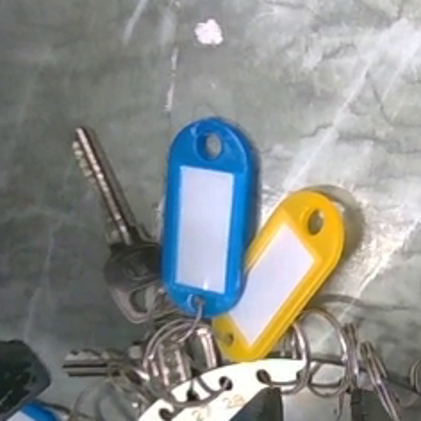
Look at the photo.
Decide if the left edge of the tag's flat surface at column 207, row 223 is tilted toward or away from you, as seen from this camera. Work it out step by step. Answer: Normal (right, down, forward): x=-0.49, y=0.12, z=-0.86
Result: away from me
